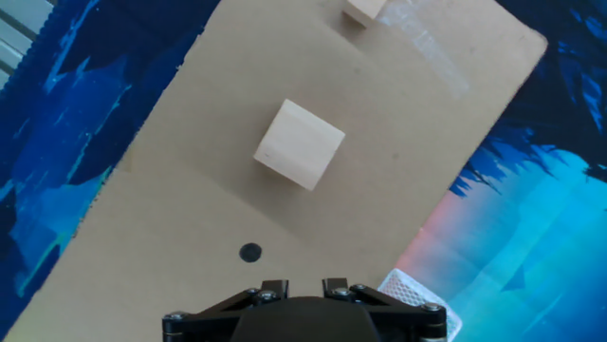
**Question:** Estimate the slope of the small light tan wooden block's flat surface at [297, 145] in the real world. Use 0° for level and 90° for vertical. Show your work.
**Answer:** Normal (right, down, forward): (0.05, 0.12, -0.99)
Up: (0.07, 0.11, -0.99)
Result: 1°

